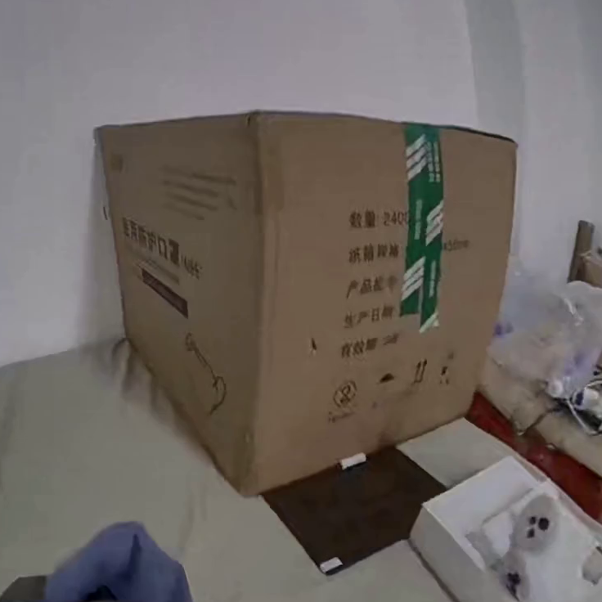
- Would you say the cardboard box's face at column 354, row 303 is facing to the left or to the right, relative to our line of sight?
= to the right
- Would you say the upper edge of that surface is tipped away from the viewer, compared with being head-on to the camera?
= no
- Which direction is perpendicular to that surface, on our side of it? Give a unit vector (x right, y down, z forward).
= [0.57, 0.32, -0.75]
